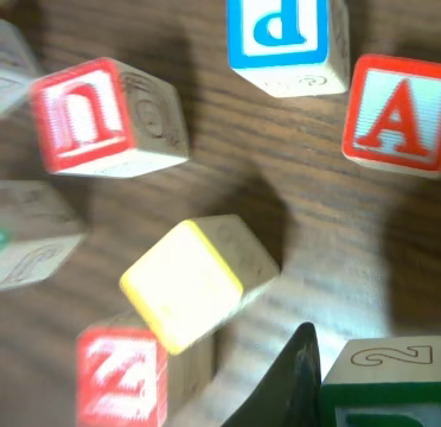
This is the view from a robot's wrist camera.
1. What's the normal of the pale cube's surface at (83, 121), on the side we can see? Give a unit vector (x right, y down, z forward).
[-0.49, 0.03, -0.87]
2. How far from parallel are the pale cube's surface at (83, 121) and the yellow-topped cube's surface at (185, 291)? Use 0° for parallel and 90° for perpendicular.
1 degree
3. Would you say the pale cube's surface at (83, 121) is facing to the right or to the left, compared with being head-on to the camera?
Left
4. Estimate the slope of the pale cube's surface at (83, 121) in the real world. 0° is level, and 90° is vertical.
0 degrees
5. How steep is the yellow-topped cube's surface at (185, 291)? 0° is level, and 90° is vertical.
0 degrees
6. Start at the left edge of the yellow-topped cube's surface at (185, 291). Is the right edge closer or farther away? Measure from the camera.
Closer
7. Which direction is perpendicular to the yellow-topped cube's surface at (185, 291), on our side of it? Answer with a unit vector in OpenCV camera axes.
[-0.49, 0.04, -0.87]
